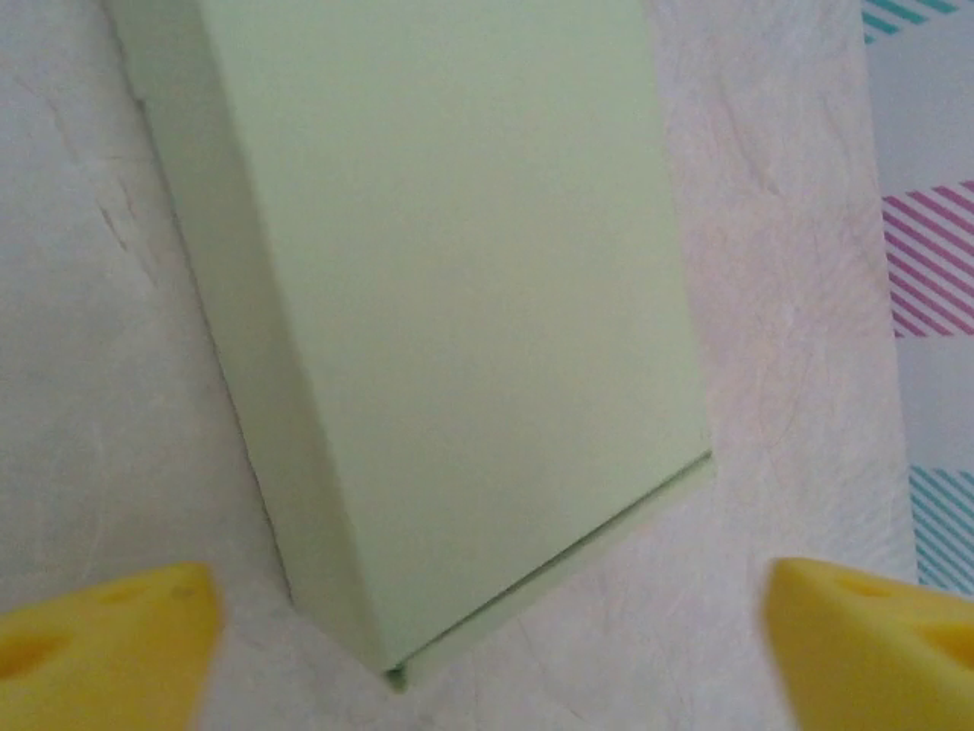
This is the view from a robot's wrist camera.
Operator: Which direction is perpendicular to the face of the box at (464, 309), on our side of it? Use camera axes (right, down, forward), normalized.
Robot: [0.60, 0.02, -0.80]
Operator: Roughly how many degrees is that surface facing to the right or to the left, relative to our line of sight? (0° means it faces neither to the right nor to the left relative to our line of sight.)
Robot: 35 degrees right
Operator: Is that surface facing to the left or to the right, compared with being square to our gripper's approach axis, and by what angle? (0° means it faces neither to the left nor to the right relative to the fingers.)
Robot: 39 degrees right
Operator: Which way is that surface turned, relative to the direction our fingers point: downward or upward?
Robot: up
